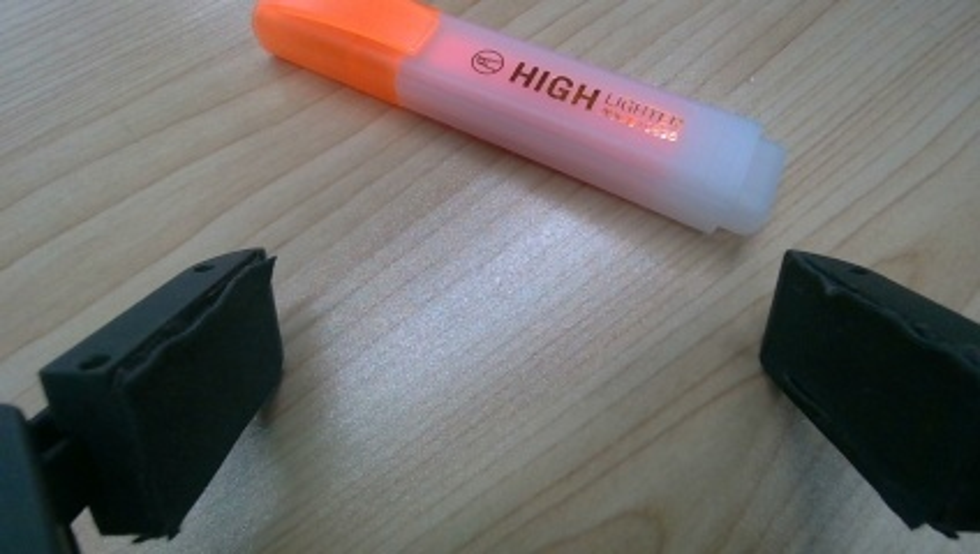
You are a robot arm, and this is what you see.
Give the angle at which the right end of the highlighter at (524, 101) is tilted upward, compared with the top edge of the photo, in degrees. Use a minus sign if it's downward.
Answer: -20
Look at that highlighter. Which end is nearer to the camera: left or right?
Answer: right
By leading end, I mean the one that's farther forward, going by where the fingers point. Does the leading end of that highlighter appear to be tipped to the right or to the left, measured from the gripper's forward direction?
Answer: left
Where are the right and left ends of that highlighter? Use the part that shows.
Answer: (778, 195) and (257, 6)
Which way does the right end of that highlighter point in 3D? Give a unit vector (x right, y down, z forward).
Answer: (0.91, 0.39, -0.16)
